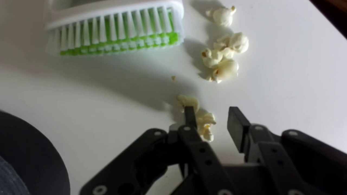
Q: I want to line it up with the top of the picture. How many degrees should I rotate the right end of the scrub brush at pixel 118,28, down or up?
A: turn it down by 4°
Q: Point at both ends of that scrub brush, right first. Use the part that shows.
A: 184,23 and 41,34
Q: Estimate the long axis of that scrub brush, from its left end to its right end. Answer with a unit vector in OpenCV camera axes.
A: (1.00, -0.07, -0.03)
